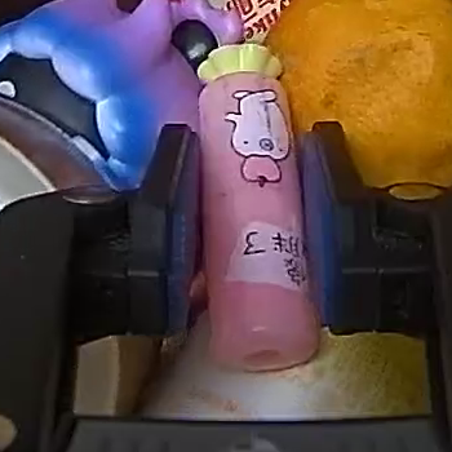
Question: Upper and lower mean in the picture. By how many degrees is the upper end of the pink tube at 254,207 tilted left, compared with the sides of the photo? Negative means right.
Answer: 7

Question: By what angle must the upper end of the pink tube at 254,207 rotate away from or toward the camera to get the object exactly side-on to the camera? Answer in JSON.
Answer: {"turn": "toward", "degrees": 39}

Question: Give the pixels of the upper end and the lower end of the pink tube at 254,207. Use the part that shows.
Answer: 234,45 and 275,369

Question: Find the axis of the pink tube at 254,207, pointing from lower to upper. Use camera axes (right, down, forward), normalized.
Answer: [-0.08, -0.80, 0.60]

